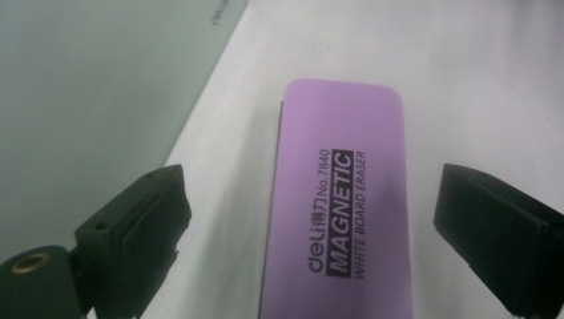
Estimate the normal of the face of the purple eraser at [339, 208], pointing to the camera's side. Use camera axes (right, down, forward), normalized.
x=0.05, y=-0.34, z=-0.94
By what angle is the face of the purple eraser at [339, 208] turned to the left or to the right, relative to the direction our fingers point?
to the right by 3 degrees
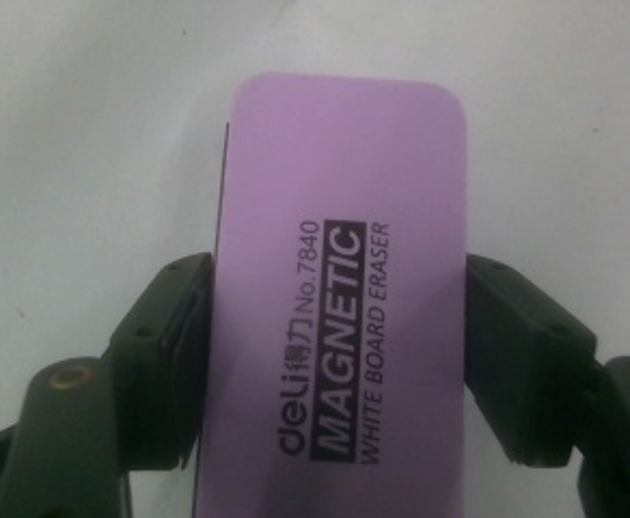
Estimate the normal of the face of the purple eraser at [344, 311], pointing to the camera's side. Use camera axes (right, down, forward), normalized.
x=0.09, y=-0.13, z=-0.99
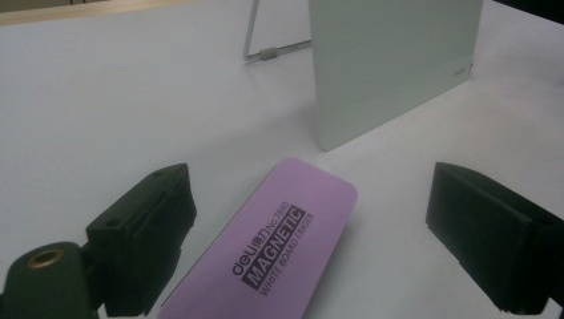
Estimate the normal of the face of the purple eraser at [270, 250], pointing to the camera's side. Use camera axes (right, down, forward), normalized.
x=0.09, y=-0.69, z=-0.72
